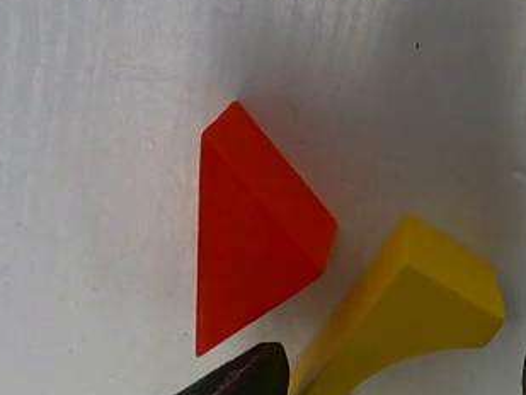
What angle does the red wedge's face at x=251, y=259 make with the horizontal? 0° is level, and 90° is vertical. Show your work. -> Normal (right, down, forward): x=-0.17, y=0.29, z=-0.94
Up: x=-0.20, y=0.35, z=-0.91
Result: 4 degrees
